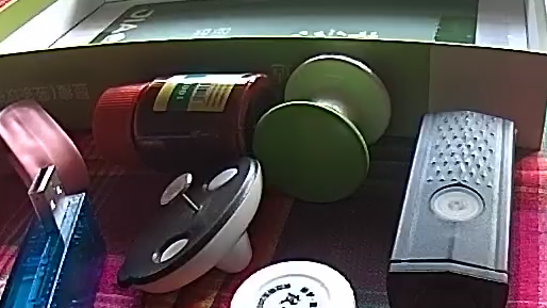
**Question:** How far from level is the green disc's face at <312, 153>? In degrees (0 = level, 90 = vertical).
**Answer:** 88°

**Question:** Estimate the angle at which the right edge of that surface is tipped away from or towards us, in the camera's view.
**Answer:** 21° towards

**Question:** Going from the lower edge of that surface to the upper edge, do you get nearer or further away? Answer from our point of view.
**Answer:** nearer

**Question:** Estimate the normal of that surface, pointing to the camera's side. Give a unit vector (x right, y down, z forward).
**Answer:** [-0.35, 0.52, -0.78]

